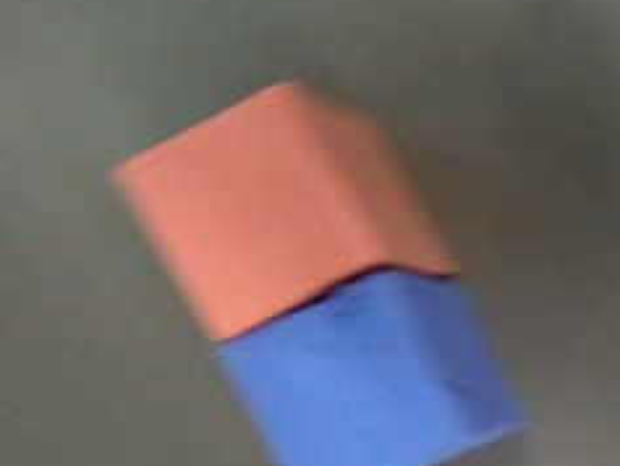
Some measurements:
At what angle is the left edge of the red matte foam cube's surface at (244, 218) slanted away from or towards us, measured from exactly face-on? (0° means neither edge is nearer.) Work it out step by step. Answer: Normal (right, down, forward): x=-0.49, y=-0.09, z=-0.86
Result: away by 33°
